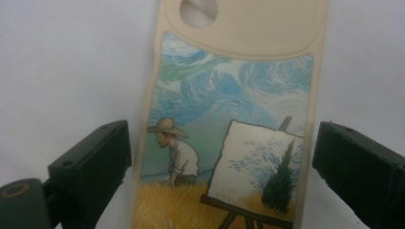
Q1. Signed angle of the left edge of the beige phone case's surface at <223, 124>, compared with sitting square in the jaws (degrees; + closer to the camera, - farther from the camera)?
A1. 3

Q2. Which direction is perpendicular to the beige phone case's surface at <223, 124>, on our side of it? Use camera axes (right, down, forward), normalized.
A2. [0.06, -0.10, -0.99]

